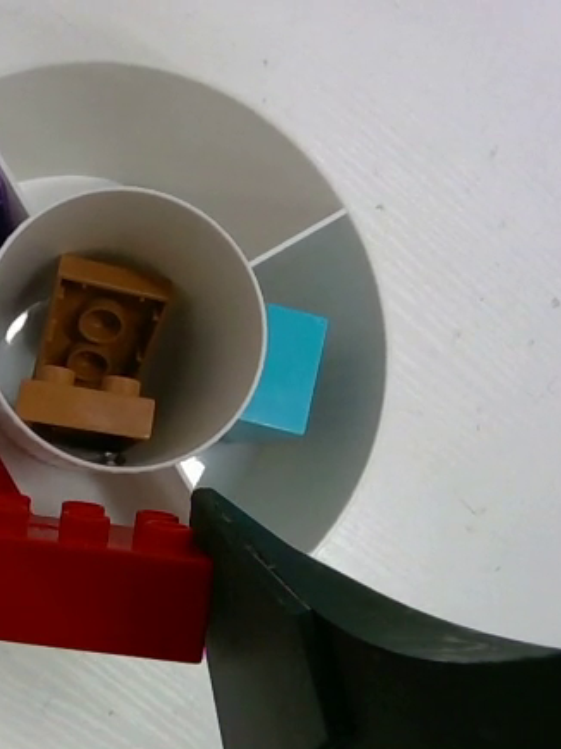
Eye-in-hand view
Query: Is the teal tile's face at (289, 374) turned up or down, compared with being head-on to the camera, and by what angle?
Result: Up by 6°
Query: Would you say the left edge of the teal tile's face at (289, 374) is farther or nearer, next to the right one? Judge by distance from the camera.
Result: Nearer
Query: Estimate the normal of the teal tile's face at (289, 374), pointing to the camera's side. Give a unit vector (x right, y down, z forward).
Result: x=0.36, y=-0.10, z=-0.93
